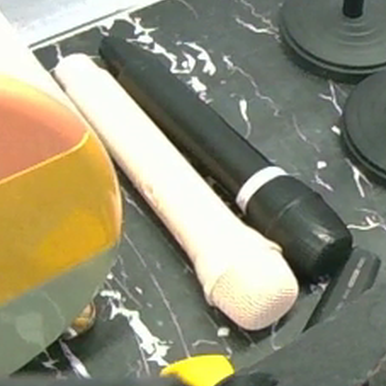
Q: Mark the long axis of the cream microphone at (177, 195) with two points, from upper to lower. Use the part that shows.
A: (67, 57) and (277, 320)
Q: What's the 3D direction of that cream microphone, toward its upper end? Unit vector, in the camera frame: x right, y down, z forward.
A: x=-0.49, y=-0.65, z=0.58
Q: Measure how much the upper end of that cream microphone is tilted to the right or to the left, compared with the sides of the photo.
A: To the left by 39°.
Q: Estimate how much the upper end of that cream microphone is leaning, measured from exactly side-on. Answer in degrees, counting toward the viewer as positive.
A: -38
